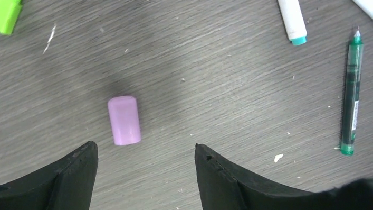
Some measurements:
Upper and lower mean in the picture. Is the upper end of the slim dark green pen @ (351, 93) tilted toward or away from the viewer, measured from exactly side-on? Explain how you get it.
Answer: Ends: upper (357, 28); lower (346, 155)
Axis, lower to upper (right, down, forward): x=-0.16, y=-0.94, z=-0.30
Result: toward
